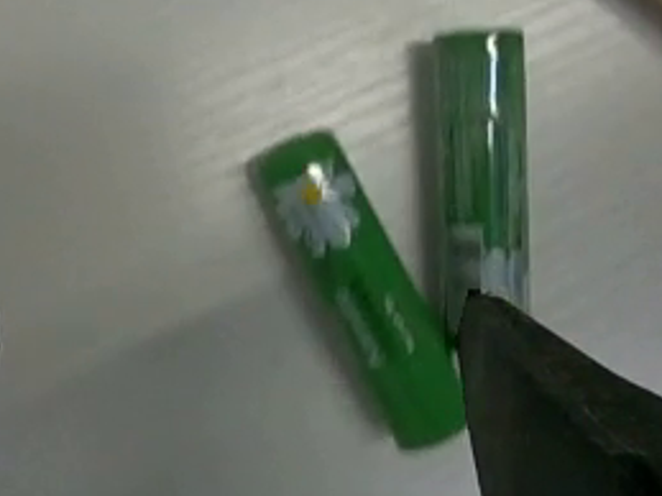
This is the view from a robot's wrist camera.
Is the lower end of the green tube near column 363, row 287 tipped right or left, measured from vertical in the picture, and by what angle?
29 degrees right

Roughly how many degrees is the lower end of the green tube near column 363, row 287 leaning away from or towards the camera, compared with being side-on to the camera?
13 degrees away from the camera

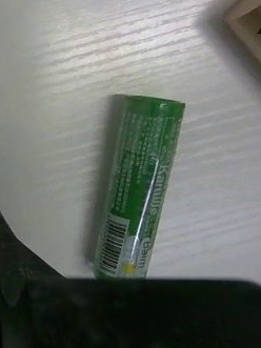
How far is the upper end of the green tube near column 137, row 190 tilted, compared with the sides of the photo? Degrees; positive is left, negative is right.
-12

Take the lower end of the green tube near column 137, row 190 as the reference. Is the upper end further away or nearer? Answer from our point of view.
nearer

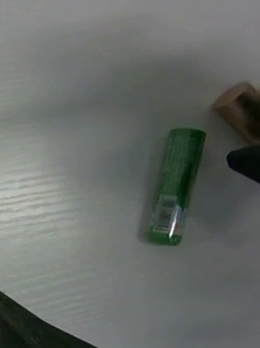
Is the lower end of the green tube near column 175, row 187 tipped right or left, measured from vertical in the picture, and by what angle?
13 degrees left

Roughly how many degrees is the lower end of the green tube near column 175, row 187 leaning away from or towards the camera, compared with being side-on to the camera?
11 degrees towards the camera

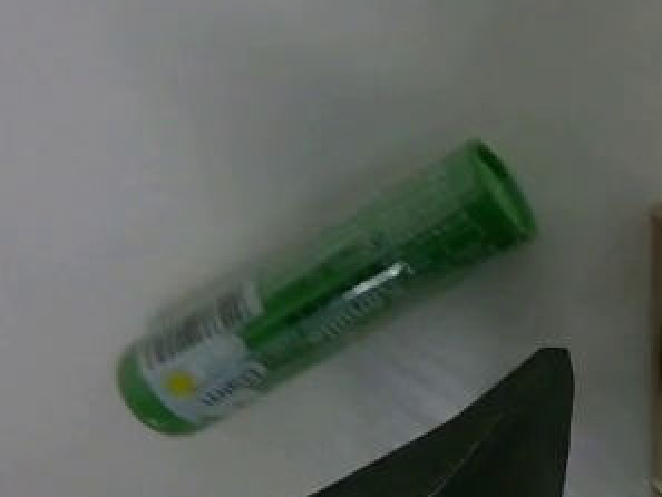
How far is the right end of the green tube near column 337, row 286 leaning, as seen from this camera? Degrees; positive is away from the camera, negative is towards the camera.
-25

